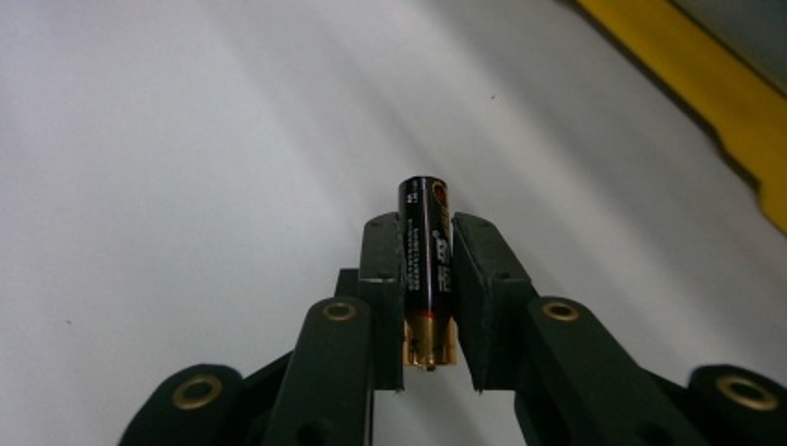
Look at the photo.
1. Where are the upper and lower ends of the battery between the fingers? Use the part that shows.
(420, 177) and (432, 370)
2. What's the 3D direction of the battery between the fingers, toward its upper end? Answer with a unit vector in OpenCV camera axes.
(-0.03, -0.92, 0.39)
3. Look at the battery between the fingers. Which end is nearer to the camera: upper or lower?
Lower.
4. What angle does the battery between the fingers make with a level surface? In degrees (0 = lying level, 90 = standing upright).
0 deg.
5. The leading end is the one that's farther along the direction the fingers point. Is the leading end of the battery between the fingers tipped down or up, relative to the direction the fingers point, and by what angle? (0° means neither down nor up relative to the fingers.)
50 deg up.
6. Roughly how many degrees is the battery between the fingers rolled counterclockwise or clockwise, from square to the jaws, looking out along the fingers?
2 deg counterclockwise.
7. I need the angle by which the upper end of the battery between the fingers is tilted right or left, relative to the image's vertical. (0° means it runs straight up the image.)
4 deg left.
